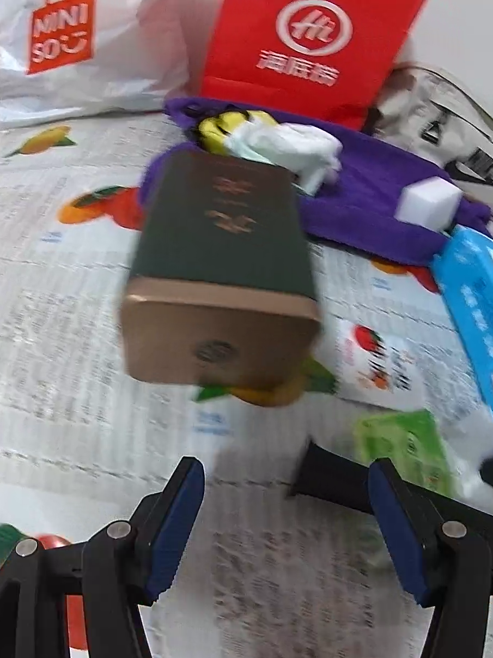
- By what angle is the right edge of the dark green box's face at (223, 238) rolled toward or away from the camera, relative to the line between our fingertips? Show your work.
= Normal (right, down, forward): (0.21, -0.56, -0.80)
Line between the fingertips: (0.99, 0.00, -0.11)
Result: 17° away from the camera
